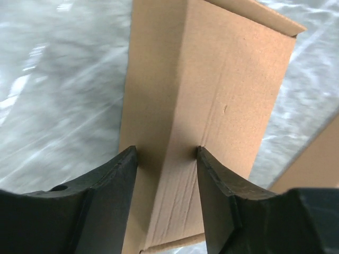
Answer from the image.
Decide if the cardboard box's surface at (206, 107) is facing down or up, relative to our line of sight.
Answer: down
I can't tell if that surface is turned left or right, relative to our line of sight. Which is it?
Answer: right
